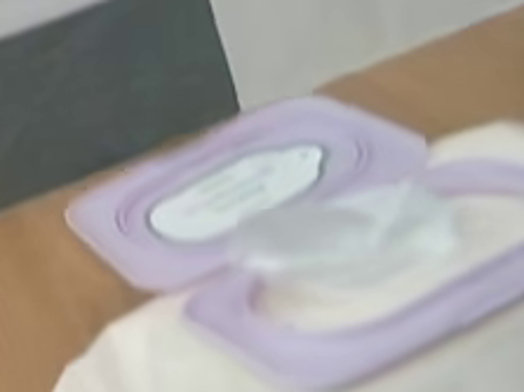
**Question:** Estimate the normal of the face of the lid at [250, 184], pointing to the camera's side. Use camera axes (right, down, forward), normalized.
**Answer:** (-0.18, -0.81, -0.55)

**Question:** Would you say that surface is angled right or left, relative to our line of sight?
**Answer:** left

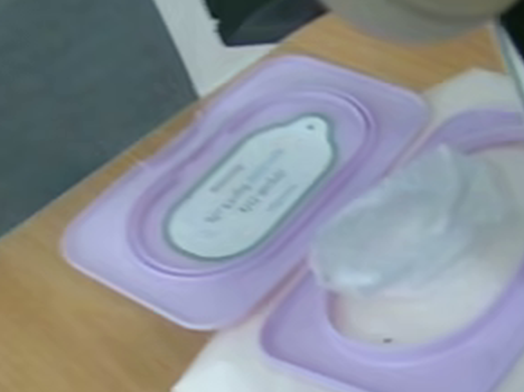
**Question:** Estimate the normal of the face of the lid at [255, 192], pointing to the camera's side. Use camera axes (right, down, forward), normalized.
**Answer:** (-0.28, -0.73, -0.62)

